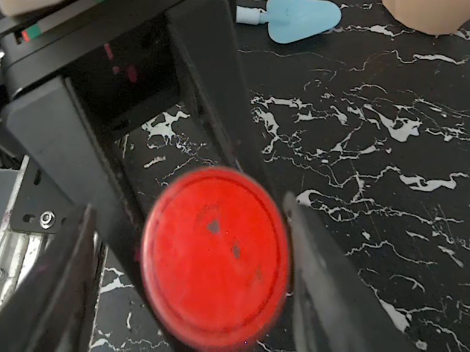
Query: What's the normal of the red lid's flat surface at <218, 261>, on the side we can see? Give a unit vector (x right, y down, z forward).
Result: x=-0.03, y=-0.21, z=-0.98
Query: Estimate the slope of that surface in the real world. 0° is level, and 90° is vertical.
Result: 10°.
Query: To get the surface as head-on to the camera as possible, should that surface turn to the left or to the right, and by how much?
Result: Turn it to the right by 4°.
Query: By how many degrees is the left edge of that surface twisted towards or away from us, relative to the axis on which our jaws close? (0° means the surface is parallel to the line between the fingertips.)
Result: Away from us by 7°.
